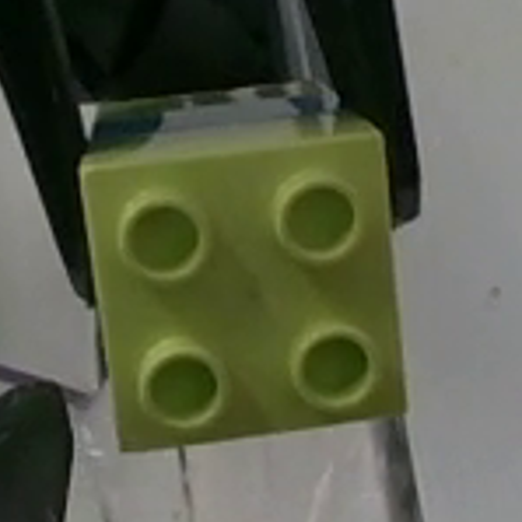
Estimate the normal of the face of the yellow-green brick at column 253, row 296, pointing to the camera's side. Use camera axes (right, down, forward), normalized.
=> (0.14, 0.18, -0.97)
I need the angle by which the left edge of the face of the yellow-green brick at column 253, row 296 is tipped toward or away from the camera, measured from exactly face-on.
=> toward by 8 degrees
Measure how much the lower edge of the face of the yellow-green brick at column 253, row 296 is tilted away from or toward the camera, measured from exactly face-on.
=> away by 12 degrees
